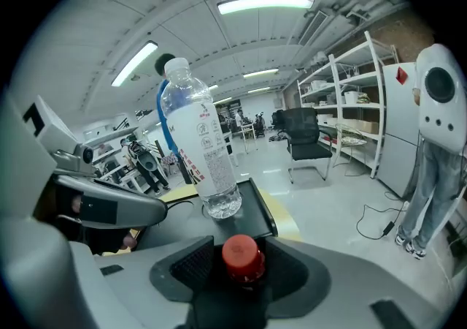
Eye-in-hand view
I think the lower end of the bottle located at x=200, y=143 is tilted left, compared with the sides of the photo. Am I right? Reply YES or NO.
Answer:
NO
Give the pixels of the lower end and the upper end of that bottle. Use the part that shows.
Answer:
x=228, y=216 and x=175, y=58
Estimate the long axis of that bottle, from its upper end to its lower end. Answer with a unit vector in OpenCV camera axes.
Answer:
(0.25, 0.92, 0.30)
